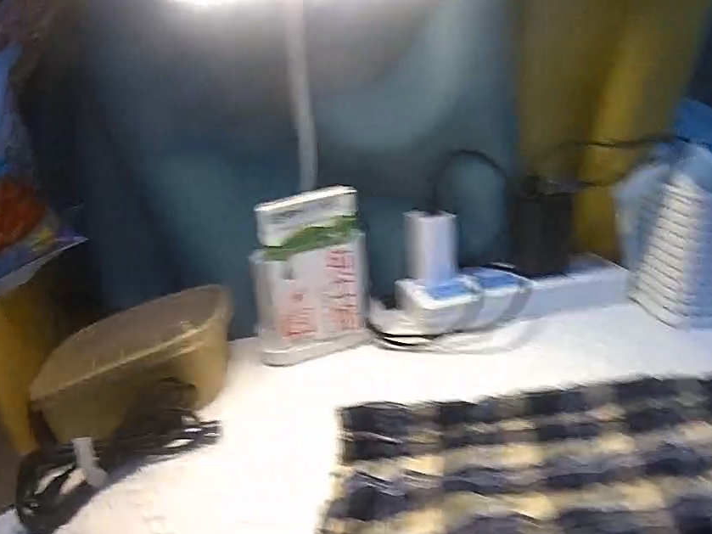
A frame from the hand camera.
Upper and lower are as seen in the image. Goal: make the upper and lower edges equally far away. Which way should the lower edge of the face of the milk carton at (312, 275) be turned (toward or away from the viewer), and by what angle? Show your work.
Normal (right, down, forward): (0.09, 0.23, -0.97)
Result: Turn it toward the viewer by 14 degrees.

